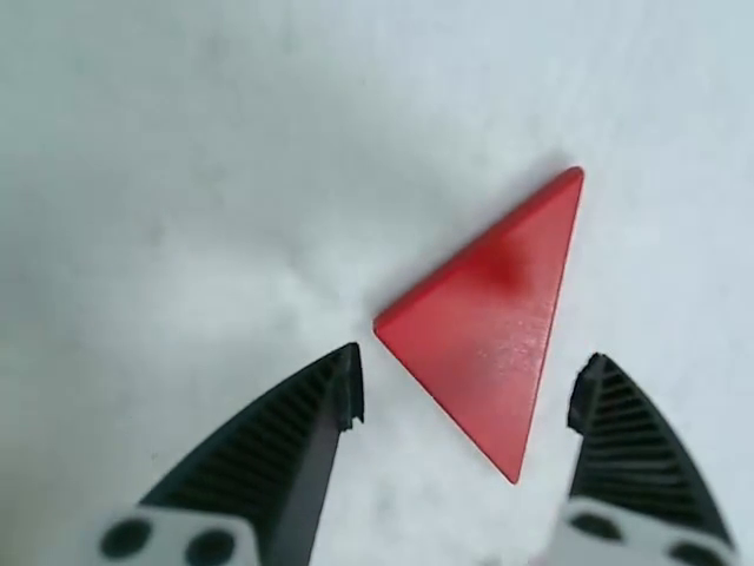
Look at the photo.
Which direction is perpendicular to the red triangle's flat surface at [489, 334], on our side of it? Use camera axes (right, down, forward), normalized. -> (-0.01, 0.33, -0.94)
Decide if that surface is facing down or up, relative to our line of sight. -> down
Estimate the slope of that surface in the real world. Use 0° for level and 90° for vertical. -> 1°
